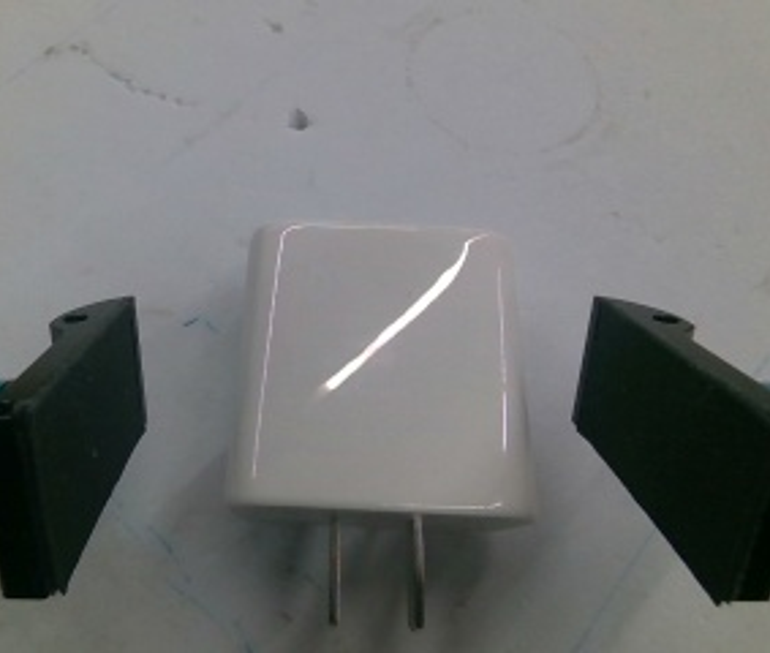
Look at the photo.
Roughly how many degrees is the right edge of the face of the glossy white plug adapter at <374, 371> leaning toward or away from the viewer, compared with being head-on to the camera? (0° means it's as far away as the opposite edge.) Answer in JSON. {"direction": "away", "degrees": 5}
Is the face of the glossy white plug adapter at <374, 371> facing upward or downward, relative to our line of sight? Up
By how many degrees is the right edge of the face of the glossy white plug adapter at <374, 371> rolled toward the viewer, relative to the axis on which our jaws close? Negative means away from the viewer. 1
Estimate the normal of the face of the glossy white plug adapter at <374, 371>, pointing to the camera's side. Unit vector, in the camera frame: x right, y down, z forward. [0.10, -0.38, -0.92]
